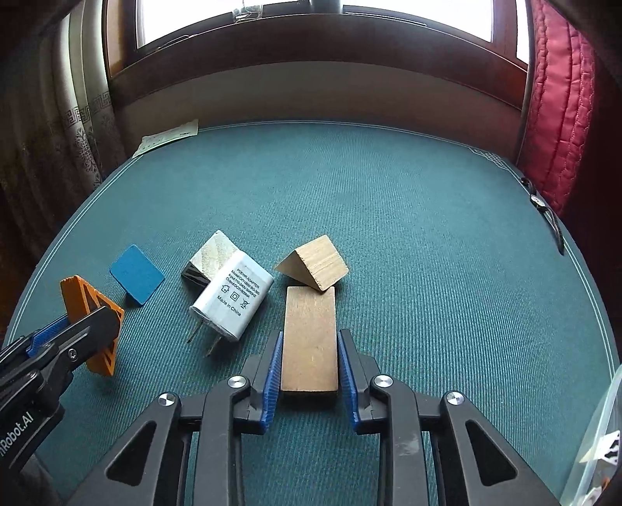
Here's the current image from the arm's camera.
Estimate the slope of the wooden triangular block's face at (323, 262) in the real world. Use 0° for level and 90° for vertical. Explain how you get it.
Normal (right, down, forward): [0.55, -0.46, -0.70]
Up: [-0.02, -0.67, -0.74]
Result: 35 degrees.
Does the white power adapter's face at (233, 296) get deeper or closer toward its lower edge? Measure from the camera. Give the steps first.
Normal (right, down, forward): [0.60, -0.33, -0.73]
Result: Closer.
